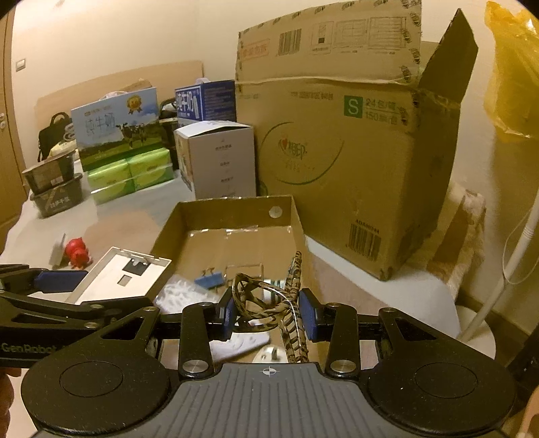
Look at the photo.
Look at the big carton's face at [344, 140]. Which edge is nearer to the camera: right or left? the right edge
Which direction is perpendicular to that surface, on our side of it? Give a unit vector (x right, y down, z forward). (-0.79, 0.31, -0.53)
